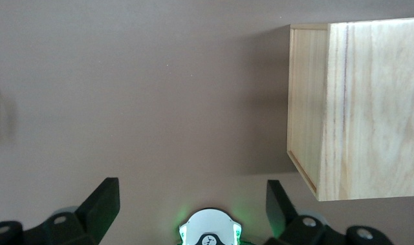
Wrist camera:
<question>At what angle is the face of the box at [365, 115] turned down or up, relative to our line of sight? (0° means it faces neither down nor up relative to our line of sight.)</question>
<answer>22° down</answer>
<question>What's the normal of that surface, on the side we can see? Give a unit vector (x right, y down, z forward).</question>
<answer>(0.00, 0.36, -0.93)</answer>
